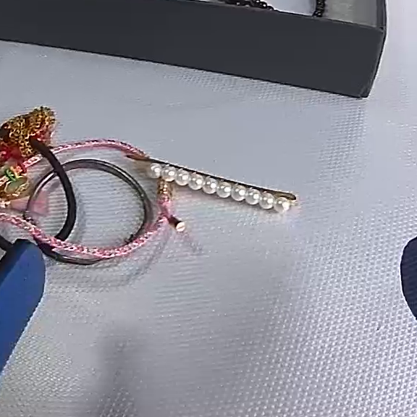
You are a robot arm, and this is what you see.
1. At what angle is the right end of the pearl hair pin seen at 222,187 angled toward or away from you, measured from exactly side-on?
toward by 4 degrees
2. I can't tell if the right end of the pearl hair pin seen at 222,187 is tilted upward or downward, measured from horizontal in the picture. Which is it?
down
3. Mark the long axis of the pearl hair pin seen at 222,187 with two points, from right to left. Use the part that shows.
296,206 and 148,166
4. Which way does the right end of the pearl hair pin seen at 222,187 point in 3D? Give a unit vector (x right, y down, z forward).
(0.96, 0.27, -0.08)
